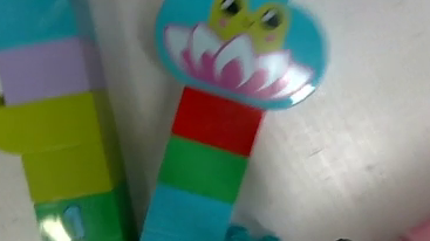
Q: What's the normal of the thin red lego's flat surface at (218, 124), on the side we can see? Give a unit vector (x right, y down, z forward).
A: (0.01, 0.08, -1.00)
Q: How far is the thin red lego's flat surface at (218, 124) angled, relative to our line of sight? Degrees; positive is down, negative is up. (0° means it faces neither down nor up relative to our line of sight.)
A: 5
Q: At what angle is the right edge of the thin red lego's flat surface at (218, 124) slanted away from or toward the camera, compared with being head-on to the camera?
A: 1° away from the camera
